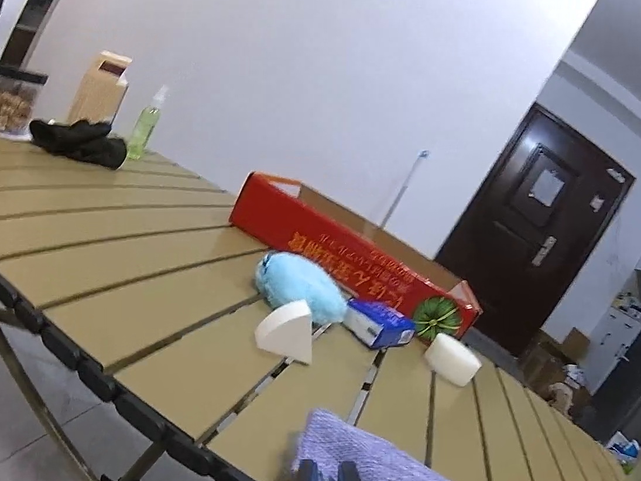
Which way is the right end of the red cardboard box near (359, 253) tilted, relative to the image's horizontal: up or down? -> down
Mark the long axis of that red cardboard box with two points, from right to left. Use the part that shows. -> (474, 323) and (241, 189)
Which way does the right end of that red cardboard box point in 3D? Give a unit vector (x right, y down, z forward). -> (0.87, 0.49, -0.10)
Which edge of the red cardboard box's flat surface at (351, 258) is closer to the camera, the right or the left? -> right
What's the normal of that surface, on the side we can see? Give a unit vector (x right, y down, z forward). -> (-0.26, 0.10, -0.96)
